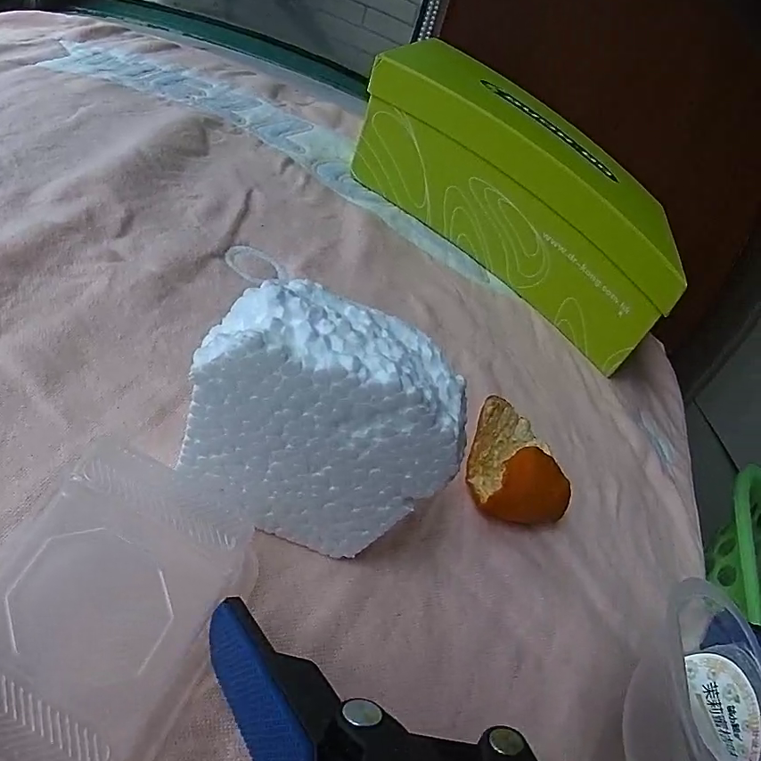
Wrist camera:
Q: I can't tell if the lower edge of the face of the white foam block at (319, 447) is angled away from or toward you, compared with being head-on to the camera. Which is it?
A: Away from me
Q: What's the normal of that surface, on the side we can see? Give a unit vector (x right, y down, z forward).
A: (0.00, 0.65, -0.76)
